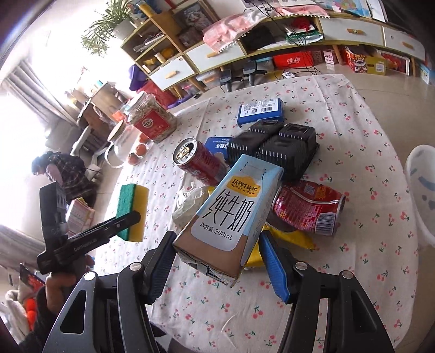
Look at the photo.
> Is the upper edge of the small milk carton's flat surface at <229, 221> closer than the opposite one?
no
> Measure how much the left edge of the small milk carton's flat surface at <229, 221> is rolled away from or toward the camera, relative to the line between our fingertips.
1 deg away
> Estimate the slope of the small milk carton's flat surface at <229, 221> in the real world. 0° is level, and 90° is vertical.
29 deg
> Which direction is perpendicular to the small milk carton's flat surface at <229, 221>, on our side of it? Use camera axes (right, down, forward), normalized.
(-0.02, -0.69, -0.72)
